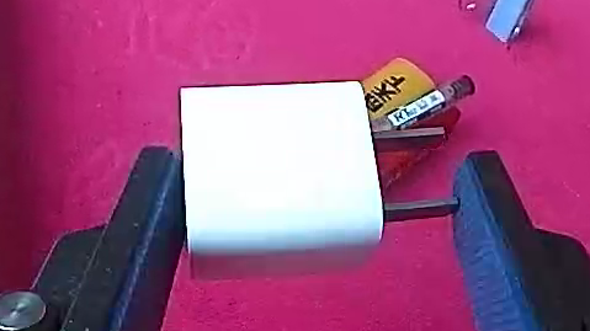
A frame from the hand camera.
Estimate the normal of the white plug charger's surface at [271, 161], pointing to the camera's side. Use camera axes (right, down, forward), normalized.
x=0.09, y=-0.36, z=-0.93

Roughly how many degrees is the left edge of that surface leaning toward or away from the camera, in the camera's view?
4° toward the camera

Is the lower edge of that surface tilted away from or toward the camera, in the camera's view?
toward the camera

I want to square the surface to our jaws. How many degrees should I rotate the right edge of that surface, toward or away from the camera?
turn it 6° toward the camera

